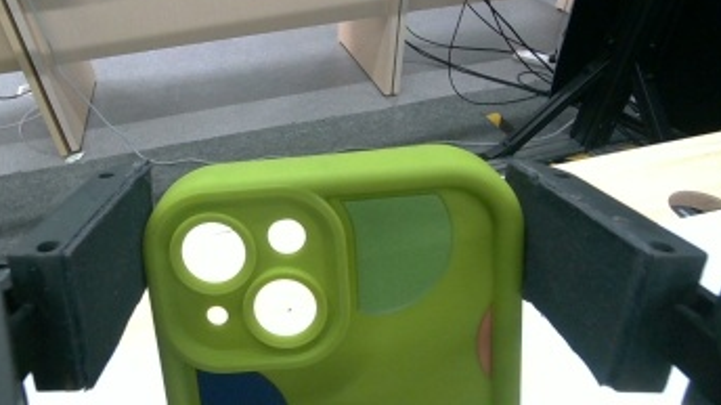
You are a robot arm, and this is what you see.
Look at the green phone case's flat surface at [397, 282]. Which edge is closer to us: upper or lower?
the upper edge
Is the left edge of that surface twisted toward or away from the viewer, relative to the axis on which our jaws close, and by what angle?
2° toward the viewer
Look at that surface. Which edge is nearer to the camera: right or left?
the left edge
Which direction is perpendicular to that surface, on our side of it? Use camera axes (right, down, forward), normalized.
[0.19, 0.24, -0.95]
